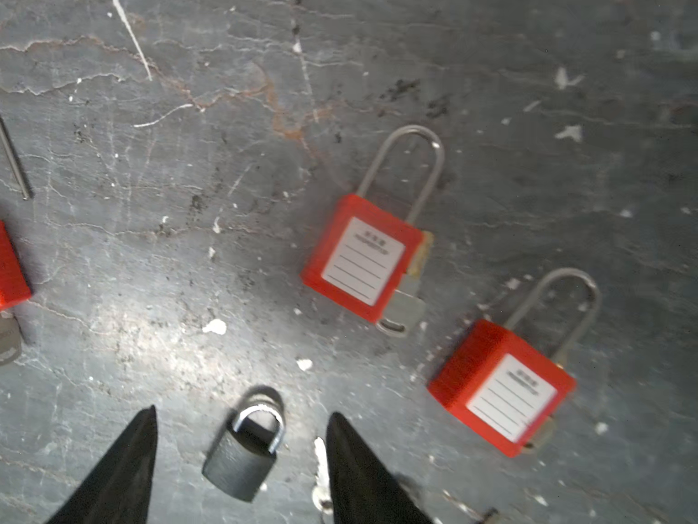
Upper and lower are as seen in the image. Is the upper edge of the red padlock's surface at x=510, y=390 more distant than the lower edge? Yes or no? no
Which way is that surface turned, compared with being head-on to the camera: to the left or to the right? to the right
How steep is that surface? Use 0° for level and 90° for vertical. 1°
